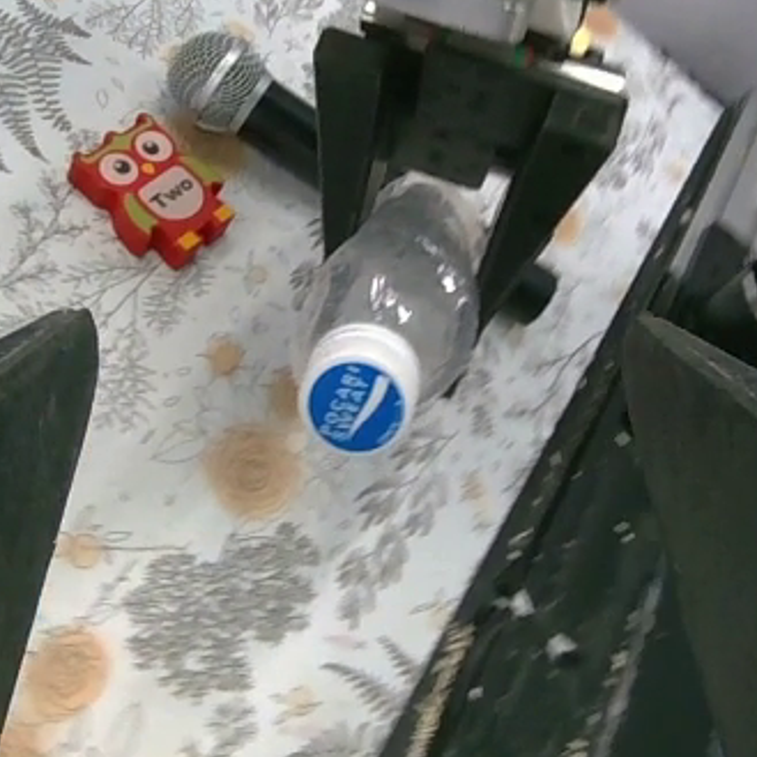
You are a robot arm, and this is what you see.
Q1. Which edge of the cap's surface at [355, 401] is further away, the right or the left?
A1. Left.

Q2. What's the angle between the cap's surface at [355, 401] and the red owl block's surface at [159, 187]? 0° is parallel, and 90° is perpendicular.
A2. 53 degrees.

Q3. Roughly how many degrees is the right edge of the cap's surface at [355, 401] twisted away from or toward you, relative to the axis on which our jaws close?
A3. Toward by 6 degrees.

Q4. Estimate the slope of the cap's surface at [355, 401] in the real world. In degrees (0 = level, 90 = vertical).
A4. 54 degrees.

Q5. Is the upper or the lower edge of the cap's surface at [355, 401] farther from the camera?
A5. Lower.

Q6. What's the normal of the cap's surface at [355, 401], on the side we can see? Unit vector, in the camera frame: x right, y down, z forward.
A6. (-0.11, 0.35, -0.93)

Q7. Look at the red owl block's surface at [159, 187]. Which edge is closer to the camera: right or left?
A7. Left.

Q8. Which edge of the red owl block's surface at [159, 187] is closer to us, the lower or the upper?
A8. Lower.

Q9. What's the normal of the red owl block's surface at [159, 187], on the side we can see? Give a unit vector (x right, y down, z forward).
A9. (0.43, -0.37, -0.83)

